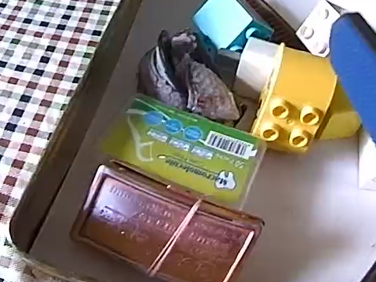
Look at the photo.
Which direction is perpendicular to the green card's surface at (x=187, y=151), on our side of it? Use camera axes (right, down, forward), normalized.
x=0.11, y=-0.54, z=-0.83
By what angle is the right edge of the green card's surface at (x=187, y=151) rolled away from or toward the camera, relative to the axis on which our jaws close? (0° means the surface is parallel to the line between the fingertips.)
away by 3°
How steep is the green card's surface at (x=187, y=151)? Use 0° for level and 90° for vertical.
2°
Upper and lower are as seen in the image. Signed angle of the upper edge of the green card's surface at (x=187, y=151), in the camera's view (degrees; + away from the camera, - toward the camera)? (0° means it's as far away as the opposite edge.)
32
